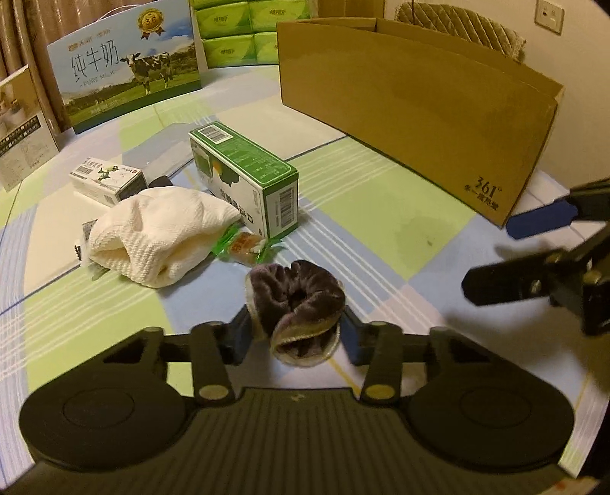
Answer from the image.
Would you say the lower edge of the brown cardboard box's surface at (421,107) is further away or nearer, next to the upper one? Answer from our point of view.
further away
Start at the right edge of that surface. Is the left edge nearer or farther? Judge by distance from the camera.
farther
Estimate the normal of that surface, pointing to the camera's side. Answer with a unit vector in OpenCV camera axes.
(-0.77, 0.53, -0.36)
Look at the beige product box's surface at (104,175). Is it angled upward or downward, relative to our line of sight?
up
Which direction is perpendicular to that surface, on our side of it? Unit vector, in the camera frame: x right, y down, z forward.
(0.01, -0.63, -0.77)
